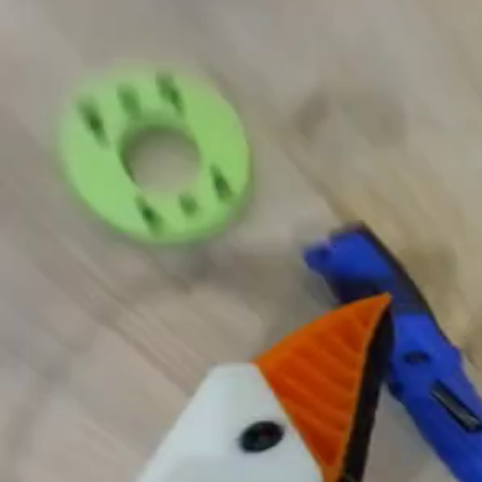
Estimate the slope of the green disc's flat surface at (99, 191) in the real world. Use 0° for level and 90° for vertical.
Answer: 1°
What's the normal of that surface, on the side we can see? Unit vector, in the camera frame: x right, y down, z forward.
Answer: [0.05, 0.03, -1.00]
